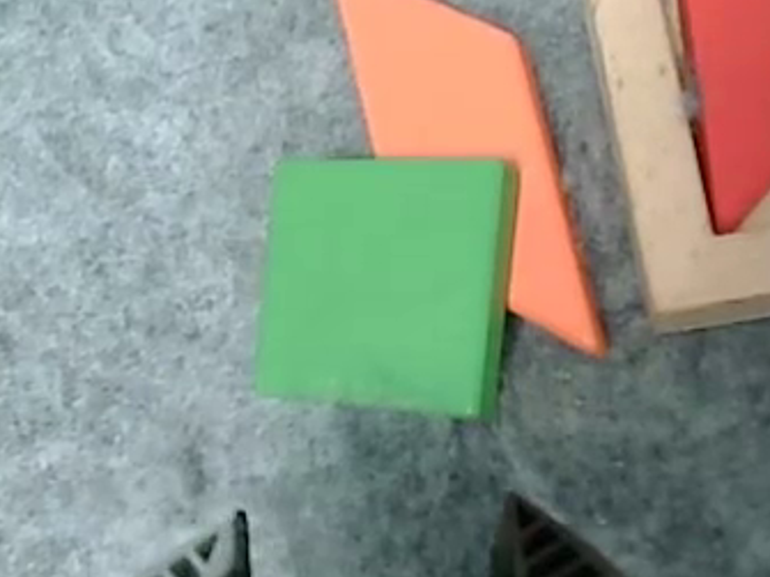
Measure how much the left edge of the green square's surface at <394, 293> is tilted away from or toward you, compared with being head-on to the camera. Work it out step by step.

Normal (right, down, forward): [-0.19, -0.28, -0.94]
Result: 11° away from me

